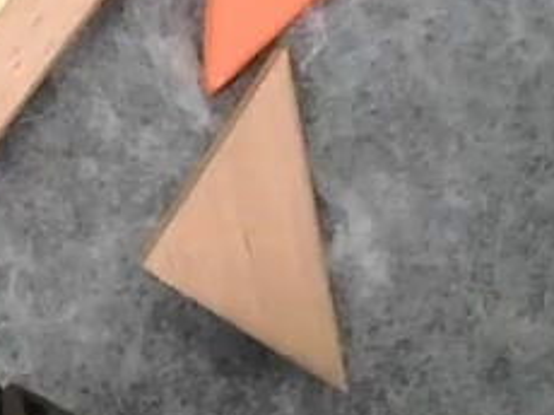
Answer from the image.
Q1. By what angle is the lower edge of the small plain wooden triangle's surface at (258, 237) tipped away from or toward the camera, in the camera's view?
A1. Away from the camera by 6 deg.

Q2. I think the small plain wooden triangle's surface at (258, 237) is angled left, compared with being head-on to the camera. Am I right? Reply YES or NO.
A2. NO

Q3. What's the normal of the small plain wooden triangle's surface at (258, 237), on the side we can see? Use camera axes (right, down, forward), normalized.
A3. (0.24, 0.07, -0.97)

